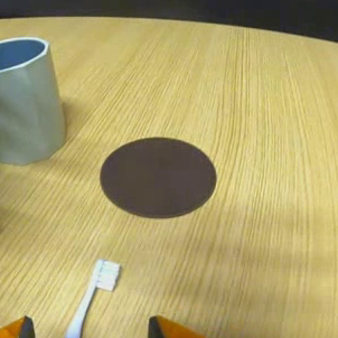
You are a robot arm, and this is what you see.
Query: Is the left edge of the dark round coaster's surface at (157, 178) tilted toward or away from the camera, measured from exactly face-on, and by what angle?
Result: toward by 1 degree
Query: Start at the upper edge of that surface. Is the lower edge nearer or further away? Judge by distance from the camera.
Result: nearer
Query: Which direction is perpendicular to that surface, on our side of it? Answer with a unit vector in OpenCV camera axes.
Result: (0.04, -0.70, -0.71)
